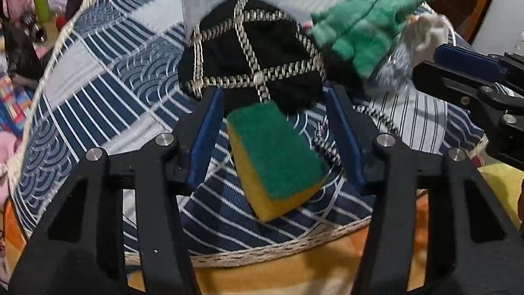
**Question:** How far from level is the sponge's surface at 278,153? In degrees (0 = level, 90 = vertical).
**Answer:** 6 degrees.

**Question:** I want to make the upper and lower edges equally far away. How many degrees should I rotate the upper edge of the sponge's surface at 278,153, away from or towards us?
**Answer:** Turn it 34 degrees towards us.

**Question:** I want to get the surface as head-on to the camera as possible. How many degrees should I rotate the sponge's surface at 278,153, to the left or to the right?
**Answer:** Turn it 6 degrees left.

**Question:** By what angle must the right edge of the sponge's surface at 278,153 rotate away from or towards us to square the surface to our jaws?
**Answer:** Turn it 4 degrees towards us.

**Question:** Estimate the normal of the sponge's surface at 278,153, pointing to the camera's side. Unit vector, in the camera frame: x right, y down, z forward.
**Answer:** [0.04, -0.58, -0.81]

